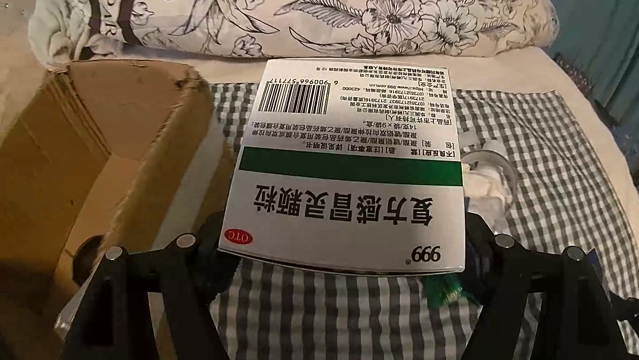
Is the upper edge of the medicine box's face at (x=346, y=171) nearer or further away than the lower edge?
further away
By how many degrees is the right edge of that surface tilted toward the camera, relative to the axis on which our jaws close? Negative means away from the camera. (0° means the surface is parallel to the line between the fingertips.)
3
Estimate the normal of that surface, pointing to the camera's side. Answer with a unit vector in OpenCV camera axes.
x=-0.11, y=-0.29, z=-0.95
